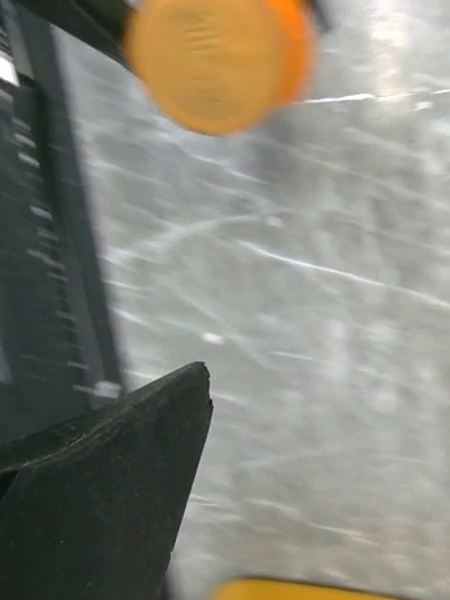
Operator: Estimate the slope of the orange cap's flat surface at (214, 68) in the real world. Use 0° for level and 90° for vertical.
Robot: 18°
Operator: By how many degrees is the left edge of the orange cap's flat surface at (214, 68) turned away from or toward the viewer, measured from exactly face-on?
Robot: 4° away
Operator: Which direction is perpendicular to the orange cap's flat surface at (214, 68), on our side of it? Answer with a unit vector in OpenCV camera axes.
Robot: (-0.05, 0.48, -0.87)
